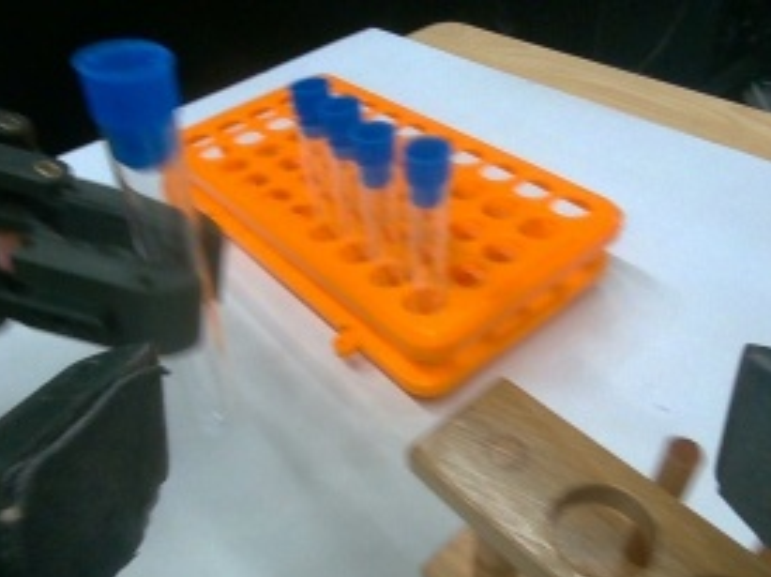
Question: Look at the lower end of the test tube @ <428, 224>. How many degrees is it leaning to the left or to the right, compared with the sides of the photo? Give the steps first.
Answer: Ends: lower <429, 308>; upper <427, 136>
Result: to the right by 1 degree

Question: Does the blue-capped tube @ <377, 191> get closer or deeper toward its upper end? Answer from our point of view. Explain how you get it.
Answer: Ends: upper <371, 121>; lower <382, 257>
Axis, lower to upper (right, down, forward): x=-0.05, y=-0.67, z=-0.74
Result: closer

